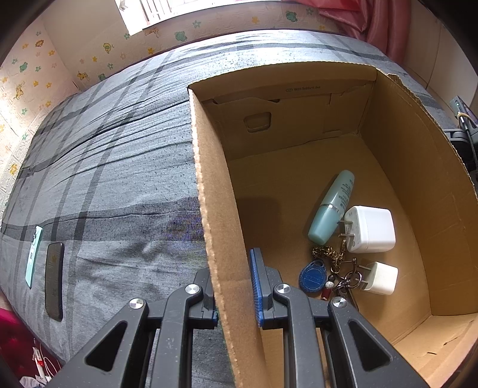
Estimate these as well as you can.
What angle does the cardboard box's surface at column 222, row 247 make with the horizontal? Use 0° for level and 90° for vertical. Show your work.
Normal (right, down, forward): [0.90, -0.36, -0.25]
Up: [-0.13, -0.50, -0.85]
Result: 74°
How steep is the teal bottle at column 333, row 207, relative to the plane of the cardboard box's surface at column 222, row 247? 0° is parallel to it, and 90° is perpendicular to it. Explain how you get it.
Ends: lower column 314, row 243; upper column 349, row 170
Axis, upper to lower (right, down, forward): [-0.59, 0.74, -0.32]
Other normal: [0.90, -0.36, -0.25]
Result: 46°
